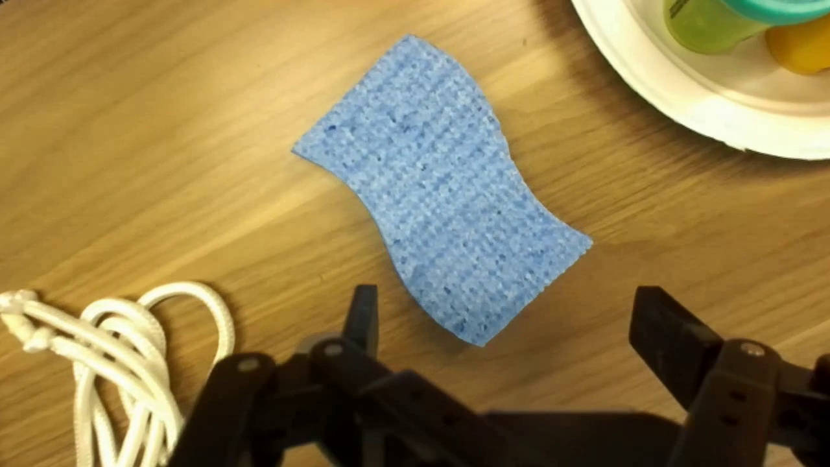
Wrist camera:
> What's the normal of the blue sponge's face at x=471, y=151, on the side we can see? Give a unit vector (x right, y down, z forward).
(-0.01, 0.14, -0.99)
